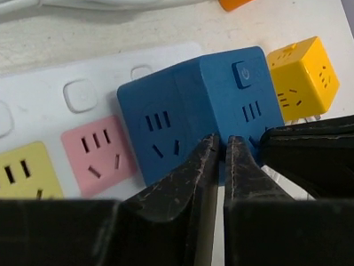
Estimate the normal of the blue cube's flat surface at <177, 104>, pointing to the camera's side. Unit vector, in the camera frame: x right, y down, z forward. (-0.63, 0.30, -0.72)
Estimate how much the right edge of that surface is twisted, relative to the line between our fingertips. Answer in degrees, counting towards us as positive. 30
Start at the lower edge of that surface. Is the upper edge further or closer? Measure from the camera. Closer
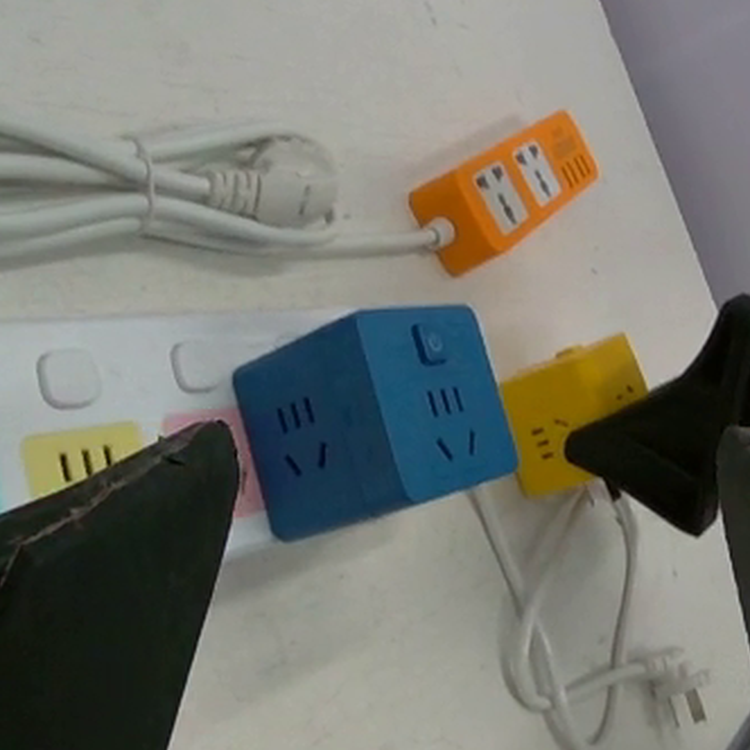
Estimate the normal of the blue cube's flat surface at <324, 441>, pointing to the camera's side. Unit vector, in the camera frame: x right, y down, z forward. (-0.66, 0.09, -0.74)
